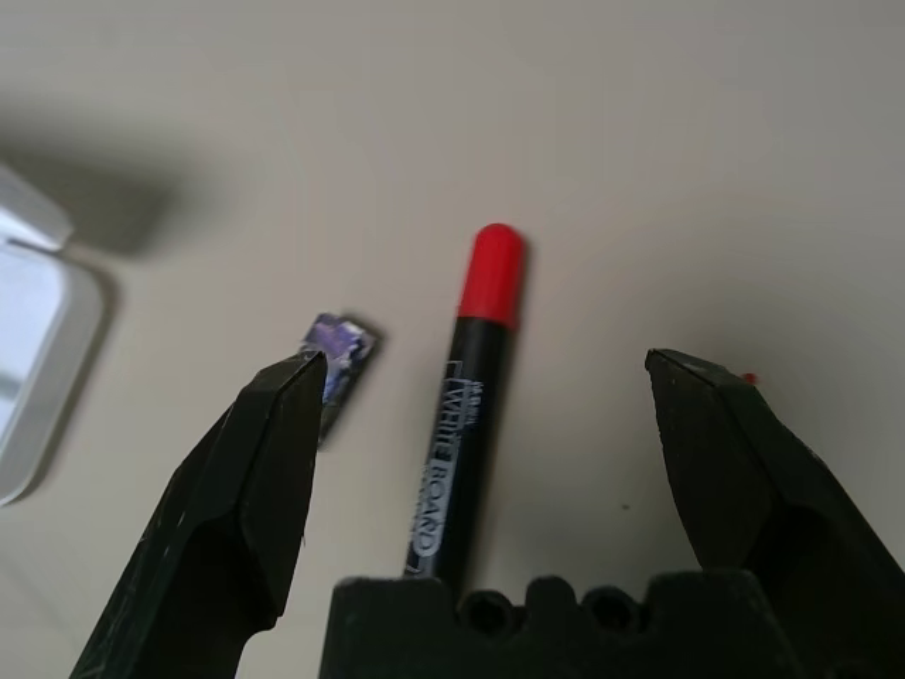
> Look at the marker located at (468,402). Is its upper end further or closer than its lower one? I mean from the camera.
further
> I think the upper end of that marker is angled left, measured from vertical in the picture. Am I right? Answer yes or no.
no
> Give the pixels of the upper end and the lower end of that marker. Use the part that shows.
(503,224) and (430,591)
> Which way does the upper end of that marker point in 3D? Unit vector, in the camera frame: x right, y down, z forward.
x=0.20, y=-0.95, z=0.23
